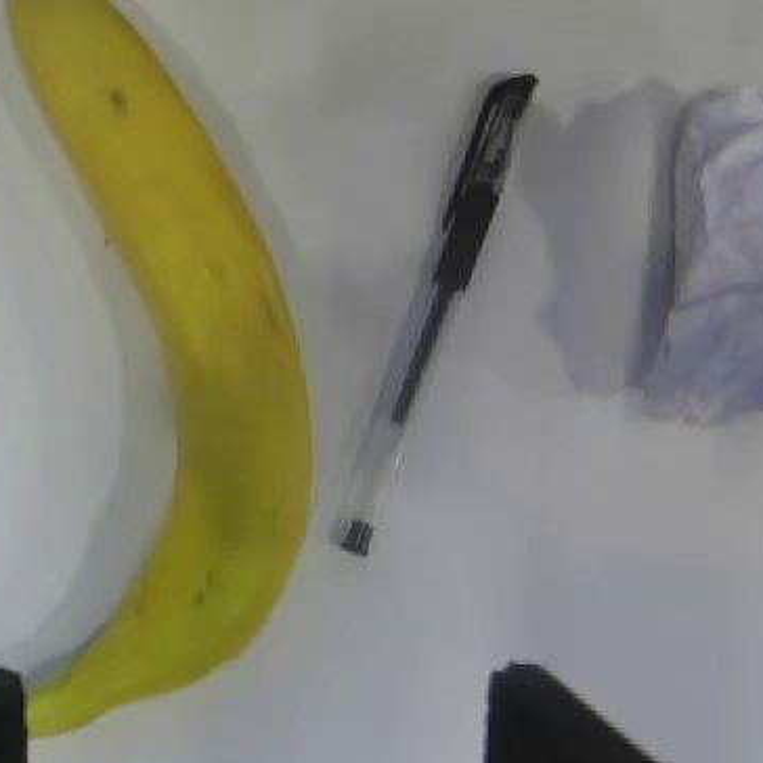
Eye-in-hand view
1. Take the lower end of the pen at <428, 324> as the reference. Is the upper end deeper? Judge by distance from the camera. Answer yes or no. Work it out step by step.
Ends: upper <523, 73>; lower <343, 549>
Axis, lower to upper (right, down, forward): [0.34, -0.92, 0.18]
Result: yes
